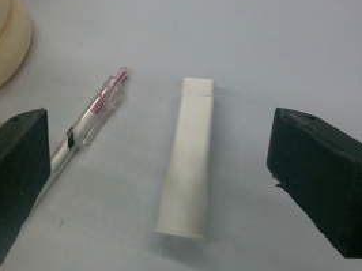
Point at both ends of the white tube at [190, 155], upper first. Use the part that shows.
[198, 78] and [181, 237]
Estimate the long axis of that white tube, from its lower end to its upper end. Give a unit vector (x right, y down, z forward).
(0.12, -0.93, 0.34)
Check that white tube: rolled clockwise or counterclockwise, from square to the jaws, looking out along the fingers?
Clockwise
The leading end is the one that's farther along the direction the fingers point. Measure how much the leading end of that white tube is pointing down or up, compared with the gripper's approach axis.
Up by 49 deg
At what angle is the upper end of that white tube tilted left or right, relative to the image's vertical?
Right by 6 deg
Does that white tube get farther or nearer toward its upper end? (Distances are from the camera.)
Farther
